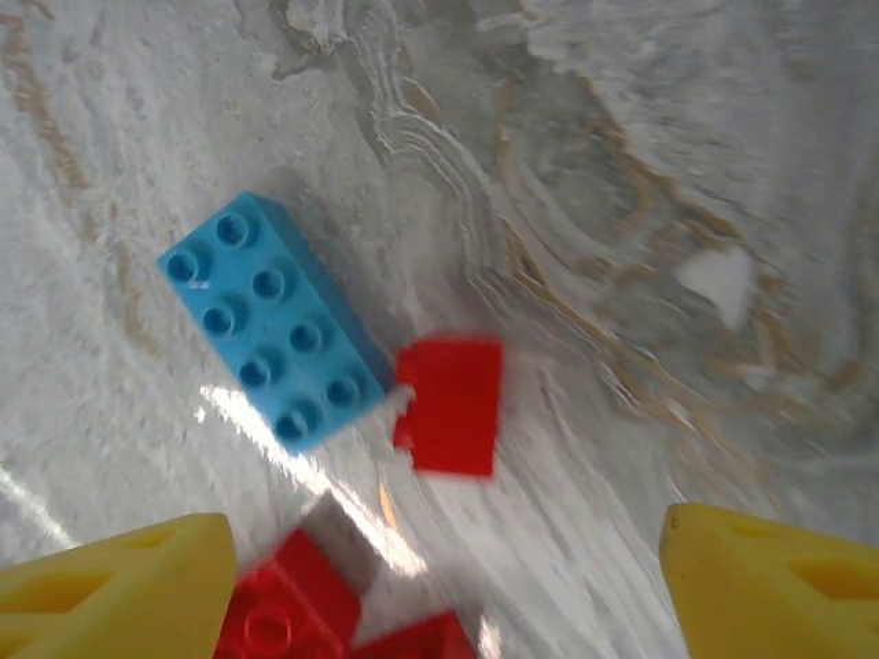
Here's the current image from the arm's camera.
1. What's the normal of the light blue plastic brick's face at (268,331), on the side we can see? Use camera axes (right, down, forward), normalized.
x=-0.13, y=0.08, z=-0.99
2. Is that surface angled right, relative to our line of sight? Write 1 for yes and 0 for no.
0
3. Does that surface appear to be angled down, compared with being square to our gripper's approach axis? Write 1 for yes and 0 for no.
0
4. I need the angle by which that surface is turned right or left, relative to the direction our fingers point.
Left by 7°
